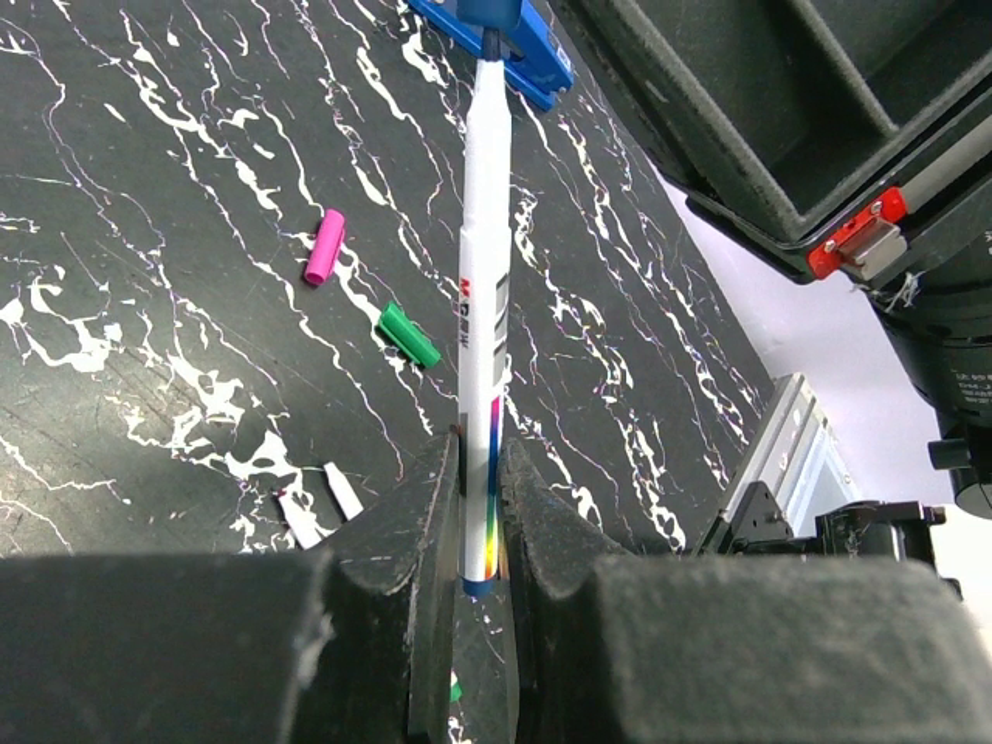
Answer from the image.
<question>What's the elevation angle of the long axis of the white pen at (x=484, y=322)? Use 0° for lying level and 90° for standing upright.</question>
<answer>35°.</answer>
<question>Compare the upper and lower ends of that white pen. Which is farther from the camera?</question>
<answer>The lower end.</answer>
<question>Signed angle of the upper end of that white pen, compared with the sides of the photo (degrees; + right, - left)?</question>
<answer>2</answer>
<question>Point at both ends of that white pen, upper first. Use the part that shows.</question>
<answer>(x=493, y=28) and (x=474, y=596)</answer>
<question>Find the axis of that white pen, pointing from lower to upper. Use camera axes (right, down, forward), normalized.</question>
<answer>x=0.04, y=-0.92, z=-0.39</answer>
